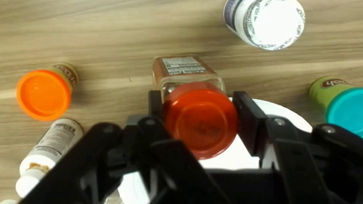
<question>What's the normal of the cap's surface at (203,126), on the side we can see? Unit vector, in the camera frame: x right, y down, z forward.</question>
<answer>(0.17, 0.26, -0.95)</answer>
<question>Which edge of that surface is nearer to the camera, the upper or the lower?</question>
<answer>the upper edge</answer>
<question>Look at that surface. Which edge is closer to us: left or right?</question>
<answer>the left edge</answer>
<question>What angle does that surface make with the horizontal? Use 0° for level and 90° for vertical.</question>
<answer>13 deg</answer>
